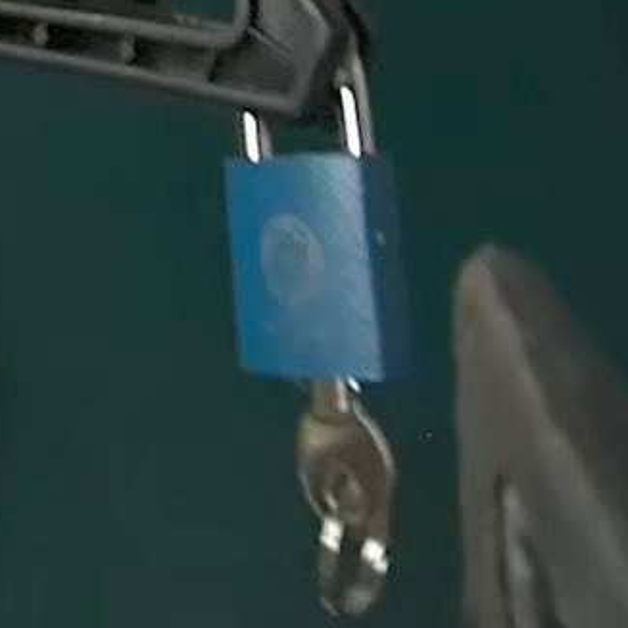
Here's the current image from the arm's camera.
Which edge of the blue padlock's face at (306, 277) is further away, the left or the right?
left
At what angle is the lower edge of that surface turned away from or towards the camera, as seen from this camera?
9 degrees away
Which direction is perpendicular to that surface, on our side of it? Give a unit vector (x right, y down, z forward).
x=-0.56, y=0.15, z=-0.82
